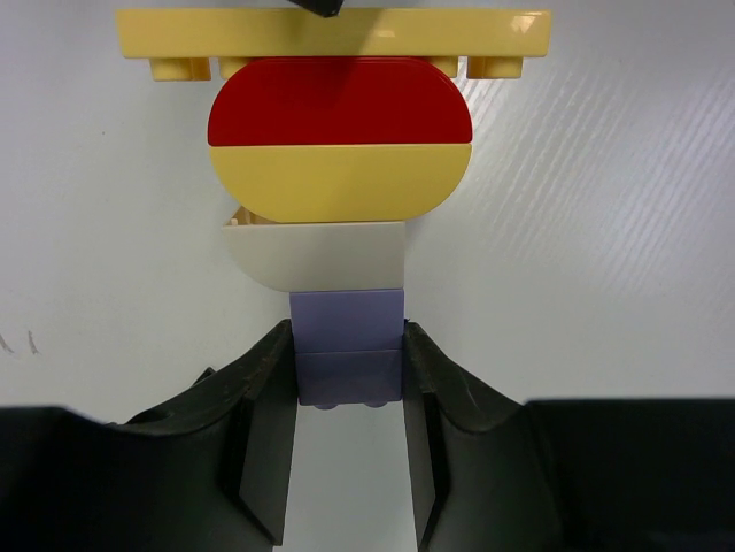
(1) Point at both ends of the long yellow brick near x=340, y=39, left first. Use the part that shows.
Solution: x=118, y=39 and x=550, y=40
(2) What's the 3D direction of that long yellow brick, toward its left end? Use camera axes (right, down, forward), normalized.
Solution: x=-1.00, y=0.02, z=-0.04
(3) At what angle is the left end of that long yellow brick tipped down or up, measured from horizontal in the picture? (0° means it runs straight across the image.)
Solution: 0 degrees
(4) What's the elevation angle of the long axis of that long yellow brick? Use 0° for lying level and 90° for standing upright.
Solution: 8 degrees
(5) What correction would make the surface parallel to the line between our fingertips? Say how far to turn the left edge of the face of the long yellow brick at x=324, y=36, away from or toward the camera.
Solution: turn it away from the camera by 3 degrees
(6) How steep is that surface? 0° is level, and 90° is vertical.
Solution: 20 degrees
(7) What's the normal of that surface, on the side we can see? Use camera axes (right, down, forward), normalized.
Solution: x=0.05, y=0.45, z=-0.89
